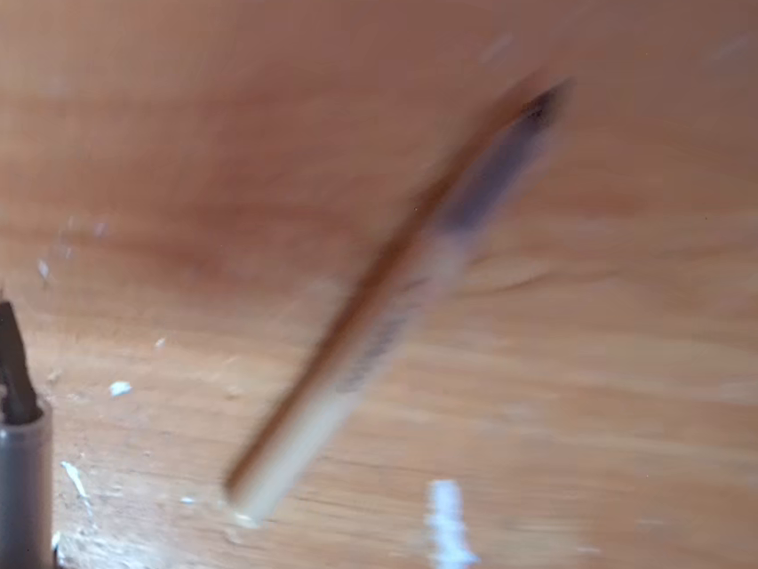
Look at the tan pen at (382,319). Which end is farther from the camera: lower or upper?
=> upper
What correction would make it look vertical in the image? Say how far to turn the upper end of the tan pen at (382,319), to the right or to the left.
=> turn it left by 37 deg
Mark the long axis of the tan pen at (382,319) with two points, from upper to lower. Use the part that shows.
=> (561,81) and (234,514)
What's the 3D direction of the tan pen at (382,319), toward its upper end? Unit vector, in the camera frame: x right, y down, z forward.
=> (0.56, -0.81, 0.19)
